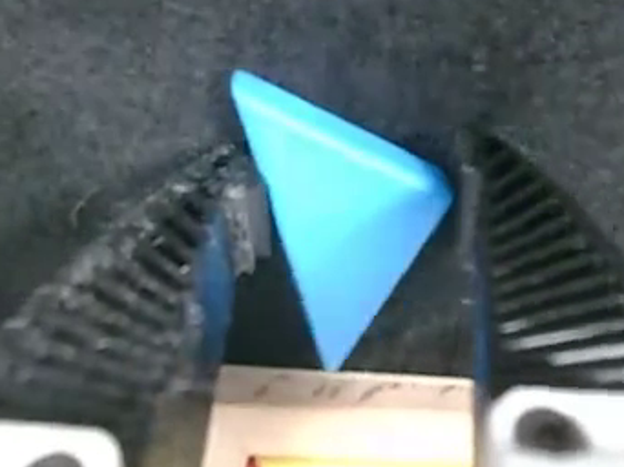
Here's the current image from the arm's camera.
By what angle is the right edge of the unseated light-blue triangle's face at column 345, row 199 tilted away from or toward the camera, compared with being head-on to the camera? away from the camera by 6 degrees
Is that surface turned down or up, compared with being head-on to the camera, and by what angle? down by 23 degrees
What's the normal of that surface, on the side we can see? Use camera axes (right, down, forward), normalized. (0.06, 0.42, -0.91)
